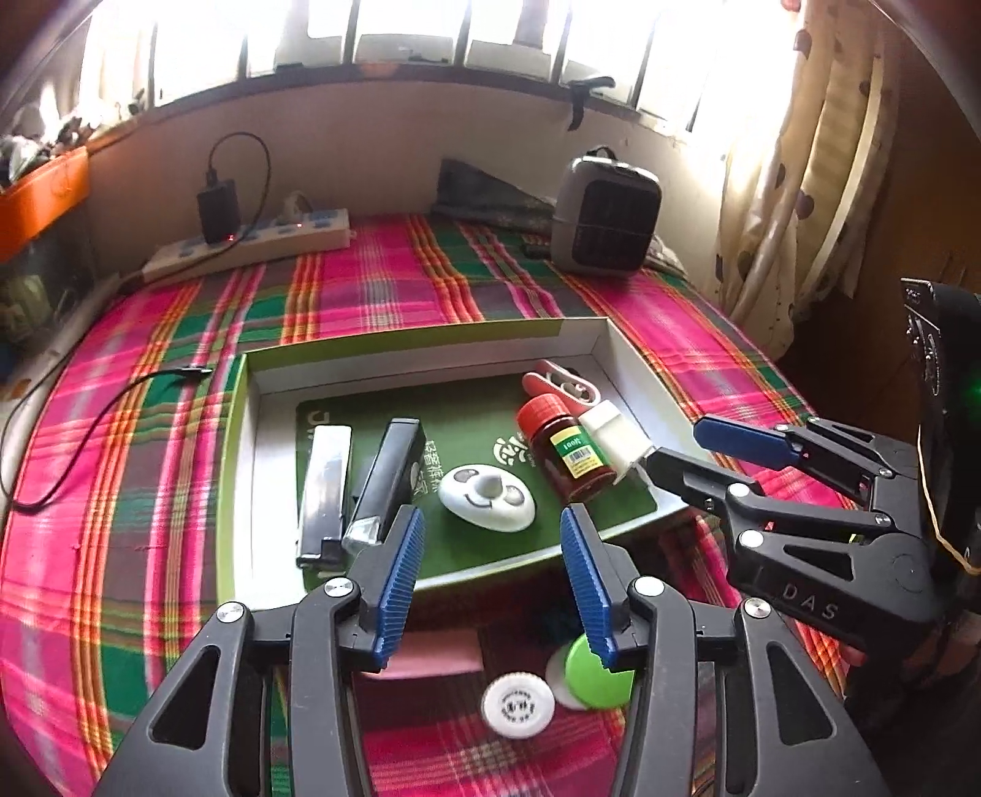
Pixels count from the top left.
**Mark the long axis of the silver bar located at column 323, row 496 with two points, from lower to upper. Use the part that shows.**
column 320, row 568 and column 331, row 423

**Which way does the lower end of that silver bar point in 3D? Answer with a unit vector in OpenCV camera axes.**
(0.18, 0.70, -0.69)

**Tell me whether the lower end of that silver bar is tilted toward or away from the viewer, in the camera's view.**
Toward.

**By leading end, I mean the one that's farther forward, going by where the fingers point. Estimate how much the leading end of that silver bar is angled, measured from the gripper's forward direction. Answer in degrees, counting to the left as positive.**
12

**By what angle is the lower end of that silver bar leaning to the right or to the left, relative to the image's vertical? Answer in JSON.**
{"direction": "left", "degrees": 4}

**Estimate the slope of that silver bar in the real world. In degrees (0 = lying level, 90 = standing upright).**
1 degree.

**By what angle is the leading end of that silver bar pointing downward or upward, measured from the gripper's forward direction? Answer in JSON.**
{"direction": "up", "degrees": 33}

